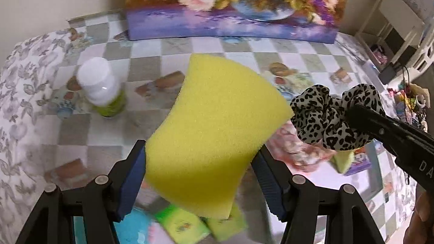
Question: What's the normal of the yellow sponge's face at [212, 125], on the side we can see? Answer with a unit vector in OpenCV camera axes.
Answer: x=0.07, y=-0.10, z=-0.99

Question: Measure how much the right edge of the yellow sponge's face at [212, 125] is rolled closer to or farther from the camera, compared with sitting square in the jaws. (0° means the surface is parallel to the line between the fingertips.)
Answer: 3 degrees closer

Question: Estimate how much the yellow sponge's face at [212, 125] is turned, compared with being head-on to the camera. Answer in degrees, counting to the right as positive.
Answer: 3

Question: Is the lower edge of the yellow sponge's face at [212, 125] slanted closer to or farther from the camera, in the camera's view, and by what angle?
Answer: 5 degrees closer

